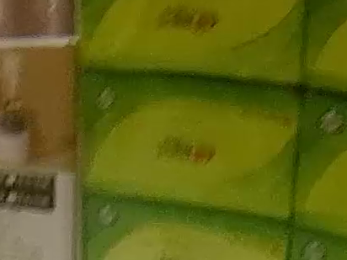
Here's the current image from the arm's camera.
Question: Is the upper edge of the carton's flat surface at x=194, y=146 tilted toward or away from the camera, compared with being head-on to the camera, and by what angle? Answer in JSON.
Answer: {"direction": "toward", "degrees": 6}

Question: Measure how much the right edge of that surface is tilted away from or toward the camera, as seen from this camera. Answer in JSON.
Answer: {"direction": "toward", "degrees": 18}

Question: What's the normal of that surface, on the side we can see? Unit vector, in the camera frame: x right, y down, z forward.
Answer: [-0.33, 0.09, -0.94]

